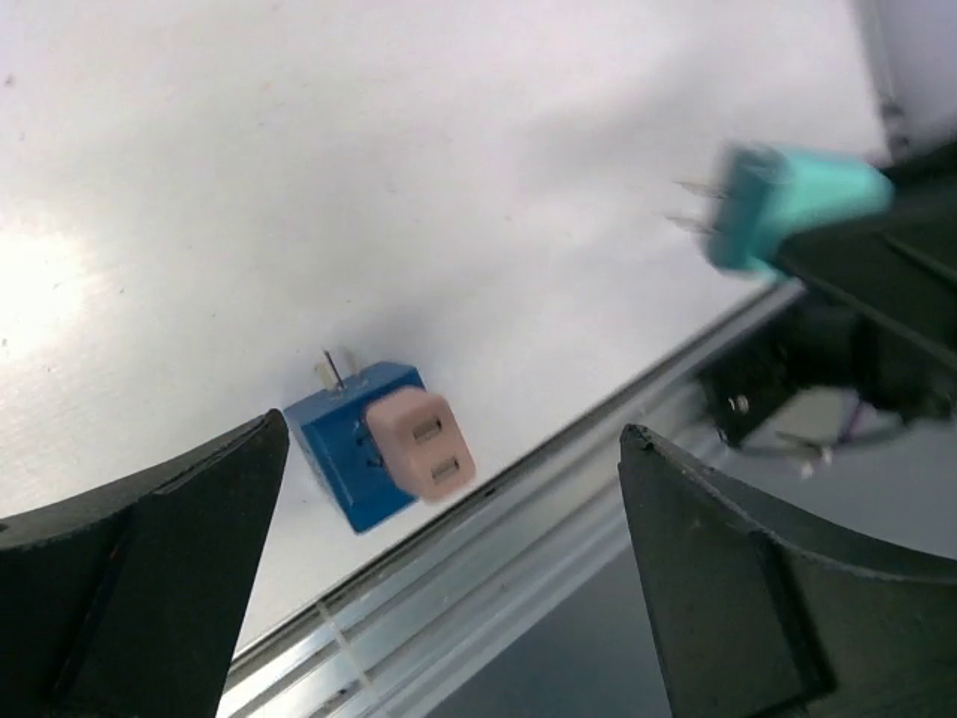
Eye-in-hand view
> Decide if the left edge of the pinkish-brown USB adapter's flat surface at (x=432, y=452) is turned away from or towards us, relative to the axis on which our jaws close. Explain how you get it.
Normal (right, down, forward): (0.46, 0.01, -0.89)
Line between the fingertips: (1.00, 0.01, 0.00)
Result: Towards.
